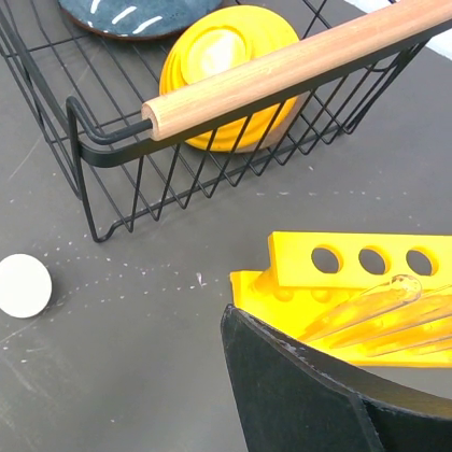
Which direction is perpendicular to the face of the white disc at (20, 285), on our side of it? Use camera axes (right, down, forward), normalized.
(0.13, -0.08, -0.99)

